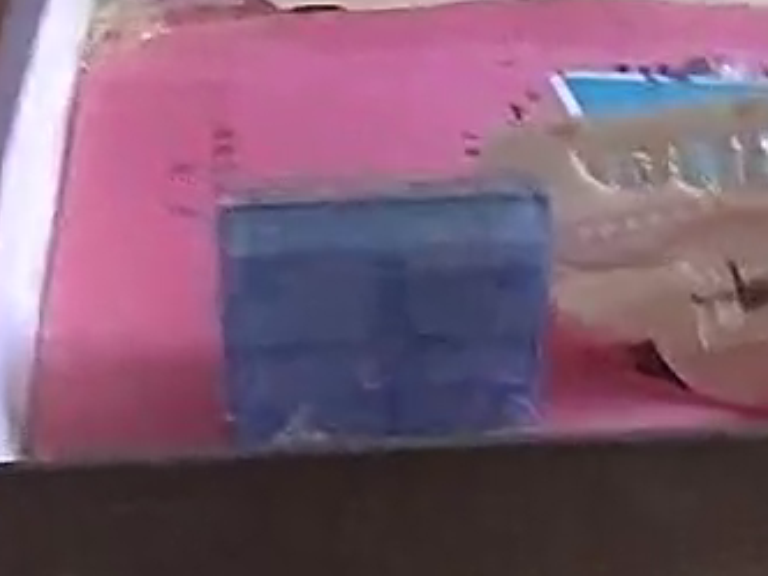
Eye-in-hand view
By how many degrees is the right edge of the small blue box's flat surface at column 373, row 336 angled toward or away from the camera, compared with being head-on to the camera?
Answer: Away from the camera by 8 degrees
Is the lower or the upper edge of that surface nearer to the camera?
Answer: The upper edge
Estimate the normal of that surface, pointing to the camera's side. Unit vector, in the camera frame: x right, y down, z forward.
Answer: (0.14, 0.37, -0.92)
